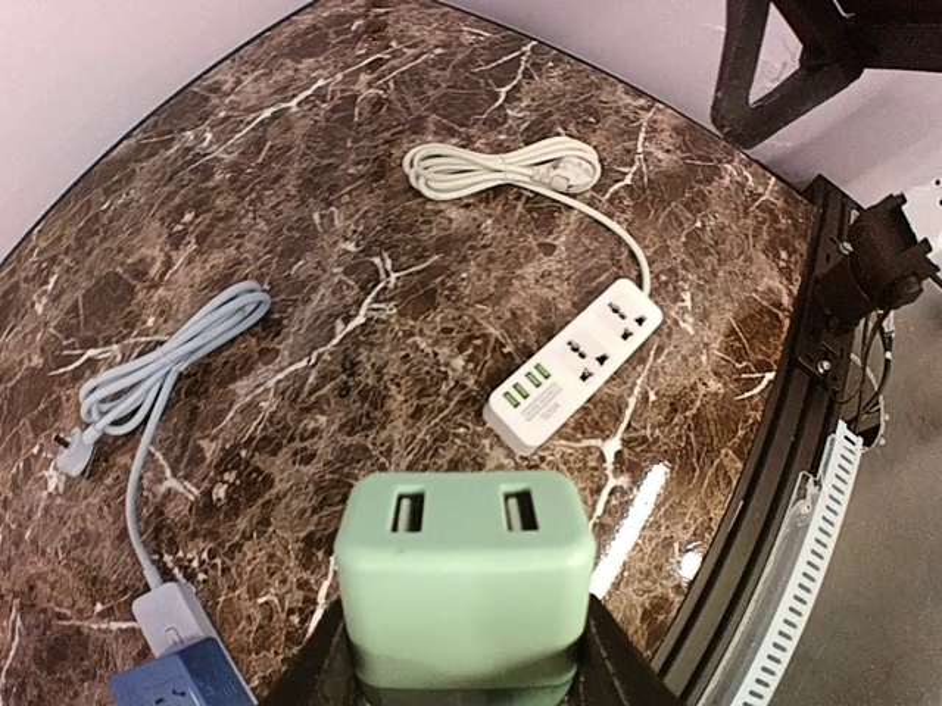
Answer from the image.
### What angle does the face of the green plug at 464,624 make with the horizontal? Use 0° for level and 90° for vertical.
37 degrees

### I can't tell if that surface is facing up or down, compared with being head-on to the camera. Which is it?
down

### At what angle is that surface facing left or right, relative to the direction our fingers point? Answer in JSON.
{"direction": "right", "degrees": 1}

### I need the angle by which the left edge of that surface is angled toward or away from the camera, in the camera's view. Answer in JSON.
{"direction": "toward", "degrees": 2}

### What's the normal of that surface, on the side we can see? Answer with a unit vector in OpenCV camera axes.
[0.04, 0.25, -0.97]

